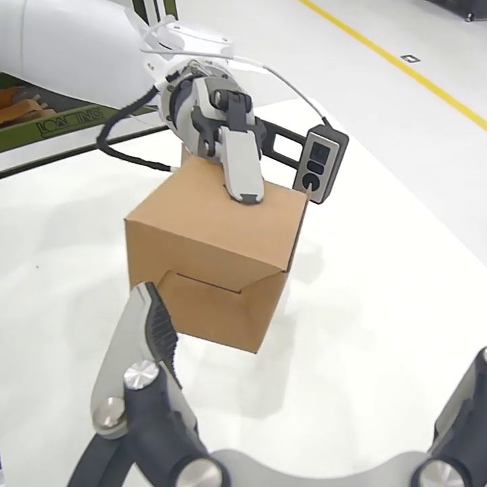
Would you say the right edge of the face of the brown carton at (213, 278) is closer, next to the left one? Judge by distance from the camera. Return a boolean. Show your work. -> Normal (right, down, forward): (-0.26, 0.51, -0.82)
Result: True
